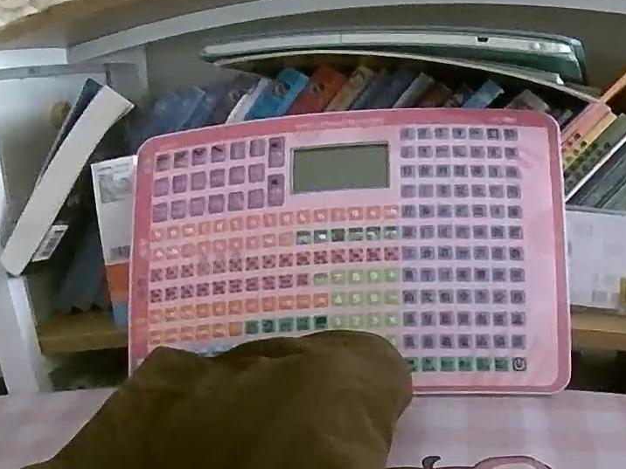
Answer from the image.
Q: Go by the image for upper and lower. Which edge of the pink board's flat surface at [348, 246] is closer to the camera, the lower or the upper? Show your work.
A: Normal (right, down, forward): (-0.17, -0.28, -0.95)
Result: the lower edge
